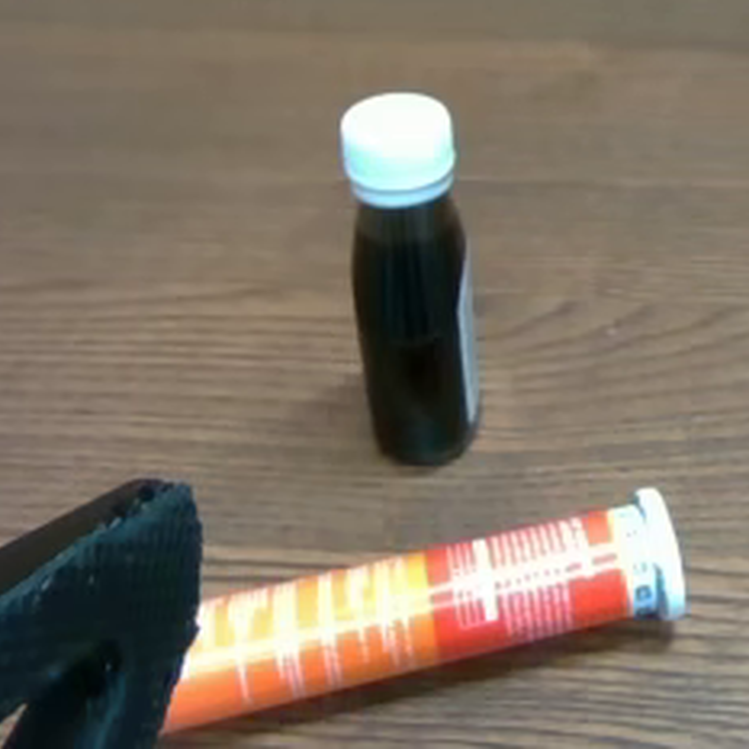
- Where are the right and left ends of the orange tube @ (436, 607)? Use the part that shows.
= (677, 548) and (161, 674)
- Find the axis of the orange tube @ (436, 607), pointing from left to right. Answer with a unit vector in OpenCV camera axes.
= x=0.98, y=-0.17, z=-0.07
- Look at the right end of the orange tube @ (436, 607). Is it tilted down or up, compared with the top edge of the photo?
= up
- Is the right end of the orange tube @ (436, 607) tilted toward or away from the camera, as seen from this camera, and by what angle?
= 3° toward
